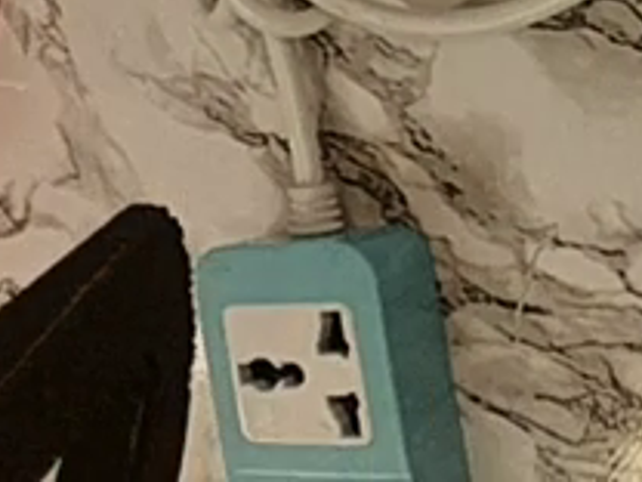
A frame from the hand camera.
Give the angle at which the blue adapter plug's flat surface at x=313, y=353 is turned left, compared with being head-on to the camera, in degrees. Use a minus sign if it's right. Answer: 30
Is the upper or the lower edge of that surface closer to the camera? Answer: upper
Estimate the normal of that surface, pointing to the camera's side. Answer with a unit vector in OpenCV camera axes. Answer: [-0.48, 0.12, -0.87]
